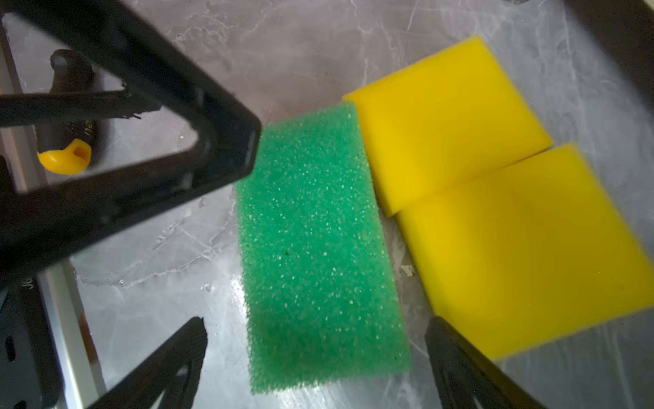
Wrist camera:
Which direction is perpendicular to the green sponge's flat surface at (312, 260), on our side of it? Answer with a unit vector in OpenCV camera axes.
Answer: x=-0.11, y=-0.17, z=-0.98
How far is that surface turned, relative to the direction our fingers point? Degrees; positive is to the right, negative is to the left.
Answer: -11
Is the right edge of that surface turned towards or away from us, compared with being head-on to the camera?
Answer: Towards us
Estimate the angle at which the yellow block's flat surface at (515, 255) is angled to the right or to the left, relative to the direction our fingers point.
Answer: To the left by 12°
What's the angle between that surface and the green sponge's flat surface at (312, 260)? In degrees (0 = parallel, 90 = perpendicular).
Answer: 2°
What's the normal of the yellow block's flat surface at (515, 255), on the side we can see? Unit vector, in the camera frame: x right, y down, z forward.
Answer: x=-0.12, y=-0.20, z=-0.97
